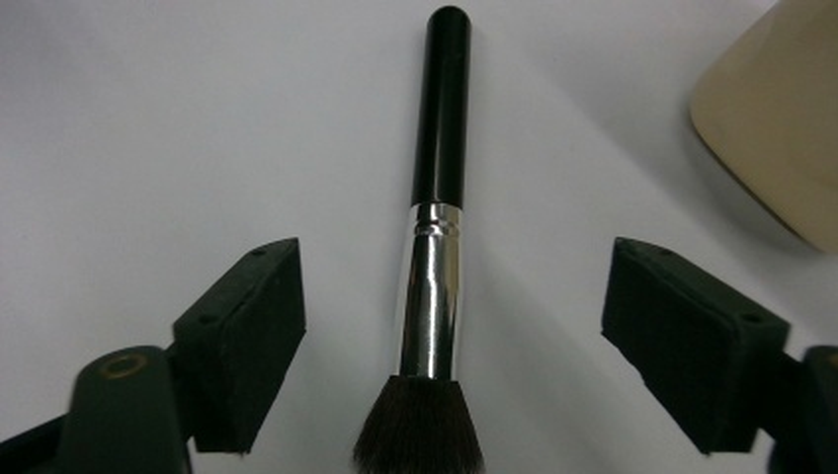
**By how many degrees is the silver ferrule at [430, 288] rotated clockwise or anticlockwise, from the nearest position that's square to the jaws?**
5° clockwise

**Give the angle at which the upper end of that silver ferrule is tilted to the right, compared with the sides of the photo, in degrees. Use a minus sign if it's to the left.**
4

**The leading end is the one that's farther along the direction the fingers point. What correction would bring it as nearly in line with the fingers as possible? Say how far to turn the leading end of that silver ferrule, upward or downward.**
turn it 52° downward

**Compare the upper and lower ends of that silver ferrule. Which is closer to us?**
the lower end

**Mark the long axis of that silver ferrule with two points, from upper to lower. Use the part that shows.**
[436, 203] and [424, 377]

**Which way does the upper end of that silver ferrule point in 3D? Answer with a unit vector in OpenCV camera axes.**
x=0.07, y=-0.93, z=0.35

